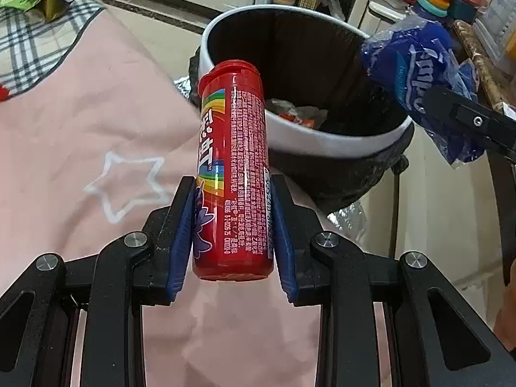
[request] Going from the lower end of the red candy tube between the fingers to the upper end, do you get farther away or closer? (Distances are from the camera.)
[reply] farther away
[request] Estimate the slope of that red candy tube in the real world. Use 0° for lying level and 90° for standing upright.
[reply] 6 degrees
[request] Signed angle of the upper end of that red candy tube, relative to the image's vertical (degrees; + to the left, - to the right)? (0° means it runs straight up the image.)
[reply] 0
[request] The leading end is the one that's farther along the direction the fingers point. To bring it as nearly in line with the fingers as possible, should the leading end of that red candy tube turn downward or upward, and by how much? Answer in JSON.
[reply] {"turn": "down", "degrees": 38}
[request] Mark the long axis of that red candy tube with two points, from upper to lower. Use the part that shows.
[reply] column 231, row 60 and column 232, row 280
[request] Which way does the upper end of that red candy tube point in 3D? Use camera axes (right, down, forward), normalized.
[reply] x=-0.05, y=-0.93, z=0.35
